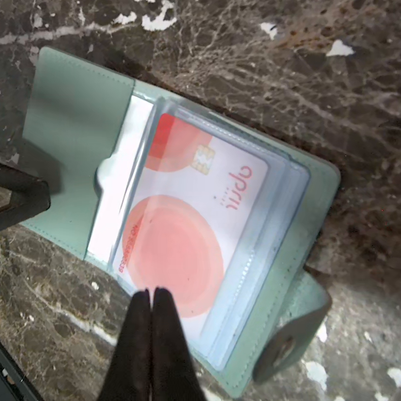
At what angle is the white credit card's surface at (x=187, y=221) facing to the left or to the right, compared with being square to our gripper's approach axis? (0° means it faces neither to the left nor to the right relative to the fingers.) 36° to the left.
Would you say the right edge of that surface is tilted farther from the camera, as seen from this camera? No.
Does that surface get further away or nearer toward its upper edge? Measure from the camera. Nearer.
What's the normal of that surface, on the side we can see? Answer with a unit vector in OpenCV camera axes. (-0.40, 0.20, -0.90)
